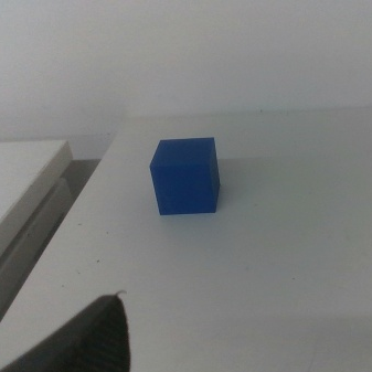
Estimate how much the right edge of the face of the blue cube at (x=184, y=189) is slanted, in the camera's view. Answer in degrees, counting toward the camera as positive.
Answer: 6
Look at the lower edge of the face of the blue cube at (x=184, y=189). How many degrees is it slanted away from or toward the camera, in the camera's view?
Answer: 38 degrees away from the camera
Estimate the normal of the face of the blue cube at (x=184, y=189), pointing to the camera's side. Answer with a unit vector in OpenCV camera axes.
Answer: (-0.08, 0.61, -0.79)
